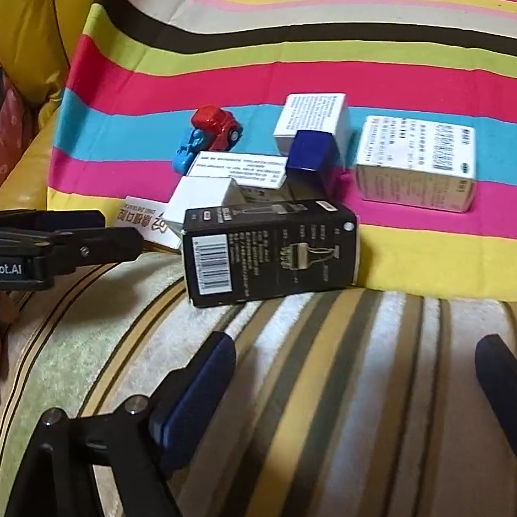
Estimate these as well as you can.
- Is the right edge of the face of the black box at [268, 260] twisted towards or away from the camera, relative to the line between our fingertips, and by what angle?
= 22° away.
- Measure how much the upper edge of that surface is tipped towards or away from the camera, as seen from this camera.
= 19° towards.
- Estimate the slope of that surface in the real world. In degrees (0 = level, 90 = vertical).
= 50°.
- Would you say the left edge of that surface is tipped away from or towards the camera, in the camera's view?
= Towards.
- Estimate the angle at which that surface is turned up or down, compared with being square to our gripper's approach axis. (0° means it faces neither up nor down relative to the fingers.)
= 2° down.
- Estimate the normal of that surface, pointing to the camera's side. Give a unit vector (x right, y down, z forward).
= [0.12, 0.31, -0.94]
